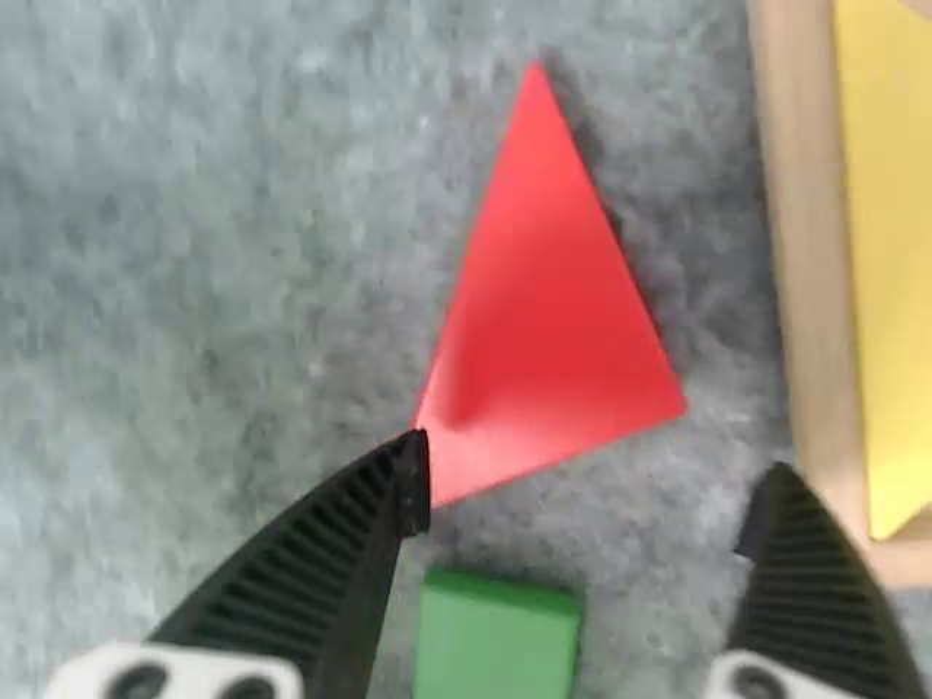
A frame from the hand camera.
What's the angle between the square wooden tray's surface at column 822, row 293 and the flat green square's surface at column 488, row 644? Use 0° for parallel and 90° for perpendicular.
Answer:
2°
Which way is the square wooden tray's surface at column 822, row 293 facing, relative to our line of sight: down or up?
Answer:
Down
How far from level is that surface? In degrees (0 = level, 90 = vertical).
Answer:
1°
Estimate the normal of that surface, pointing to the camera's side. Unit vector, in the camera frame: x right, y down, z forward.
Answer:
[-0.25, 0.25, -0.94]
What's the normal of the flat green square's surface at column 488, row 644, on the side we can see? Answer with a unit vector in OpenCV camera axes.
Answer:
[-0.27, 0.23, -0.93]
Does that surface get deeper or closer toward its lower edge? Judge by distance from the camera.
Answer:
Deeper
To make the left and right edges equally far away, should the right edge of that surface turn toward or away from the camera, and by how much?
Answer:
Turn it away from the camera by 18°
